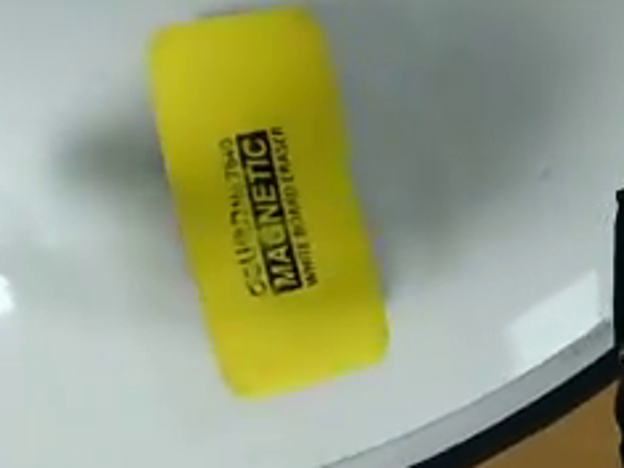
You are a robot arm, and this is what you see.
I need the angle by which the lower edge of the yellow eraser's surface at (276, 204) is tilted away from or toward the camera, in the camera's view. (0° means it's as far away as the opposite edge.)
away from the camera by 8°

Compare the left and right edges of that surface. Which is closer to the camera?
the left edge

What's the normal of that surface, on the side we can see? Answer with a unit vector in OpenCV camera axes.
x=0.27, y=0.18, z=-0.95

